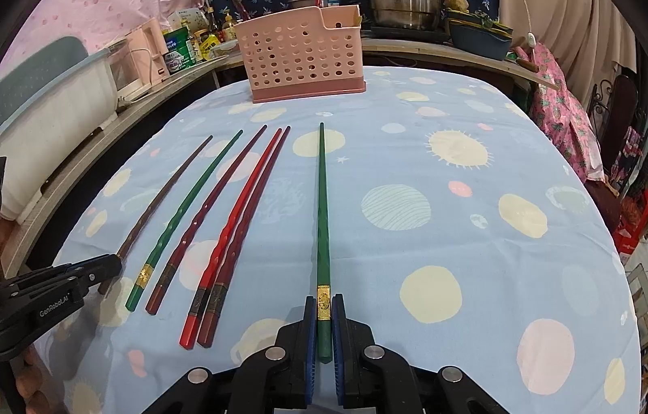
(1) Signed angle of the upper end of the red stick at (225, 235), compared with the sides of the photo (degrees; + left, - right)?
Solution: -24
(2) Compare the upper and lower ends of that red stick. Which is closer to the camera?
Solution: lower
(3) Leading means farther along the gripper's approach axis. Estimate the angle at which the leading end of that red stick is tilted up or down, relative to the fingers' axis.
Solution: up by 38 degrees
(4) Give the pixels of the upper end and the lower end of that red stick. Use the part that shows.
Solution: (280, 128) and (184, 348)
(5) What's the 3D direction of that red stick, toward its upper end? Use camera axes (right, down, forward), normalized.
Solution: (0.13, -0.70, 0.70)
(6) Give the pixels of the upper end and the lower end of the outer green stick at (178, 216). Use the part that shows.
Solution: (242, 130) and (128, 310)
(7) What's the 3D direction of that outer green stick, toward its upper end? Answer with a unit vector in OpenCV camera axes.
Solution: (0.17, -0.70, 0.70)
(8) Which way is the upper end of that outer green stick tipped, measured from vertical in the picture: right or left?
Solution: right
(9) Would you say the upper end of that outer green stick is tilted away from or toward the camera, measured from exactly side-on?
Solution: away
